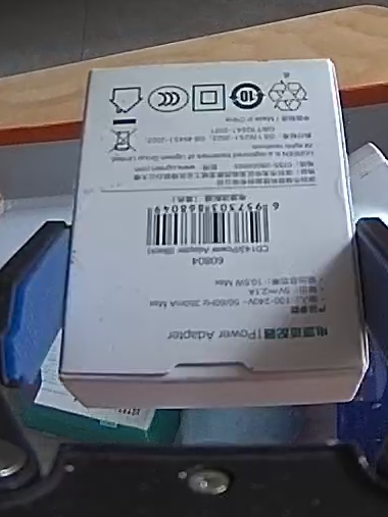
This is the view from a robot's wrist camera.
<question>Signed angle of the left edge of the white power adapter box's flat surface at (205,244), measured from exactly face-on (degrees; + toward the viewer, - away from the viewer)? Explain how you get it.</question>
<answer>Normal (right, down, forward): [-0.08, -0.37, -0.93]
Result: -4</answer>
